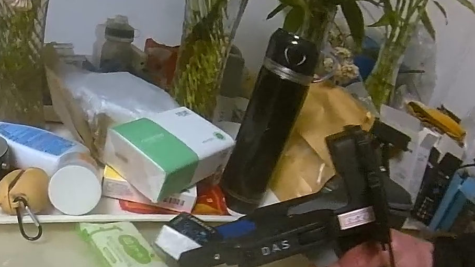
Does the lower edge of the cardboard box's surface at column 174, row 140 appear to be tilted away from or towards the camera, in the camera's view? towards
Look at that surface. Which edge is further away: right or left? right
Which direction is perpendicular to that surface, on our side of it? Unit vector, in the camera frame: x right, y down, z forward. [0.38, -0.80, -0.47]
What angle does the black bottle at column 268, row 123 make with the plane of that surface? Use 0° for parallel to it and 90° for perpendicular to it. 79 degrees
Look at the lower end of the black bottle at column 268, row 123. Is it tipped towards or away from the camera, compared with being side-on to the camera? away
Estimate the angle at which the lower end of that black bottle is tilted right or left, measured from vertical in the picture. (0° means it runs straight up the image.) left by 20 degrees
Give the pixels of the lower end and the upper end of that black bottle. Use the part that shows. column 233, row 210 and column 296, row 35
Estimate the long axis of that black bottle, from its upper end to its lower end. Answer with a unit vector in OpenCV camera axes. [-0.33, 0.89, 0.31]
